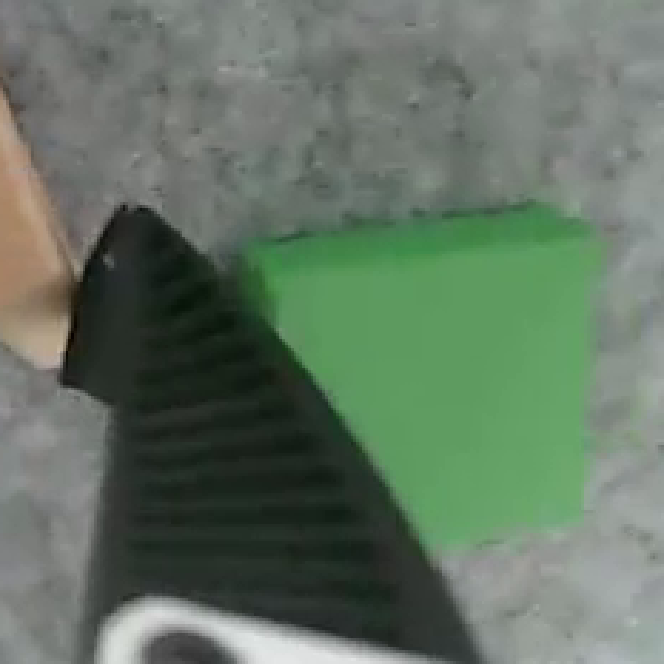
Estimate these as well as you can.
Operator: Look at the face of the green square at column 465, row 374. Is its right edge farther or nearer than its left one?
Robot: Farther
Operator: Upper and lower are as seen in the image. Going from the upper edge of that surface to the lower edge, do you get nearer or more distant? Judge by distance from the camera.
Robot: More distant
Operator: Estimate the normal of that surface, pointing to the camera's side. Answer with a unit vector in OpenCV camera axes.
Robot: (0.45, 0.43, -0.78)
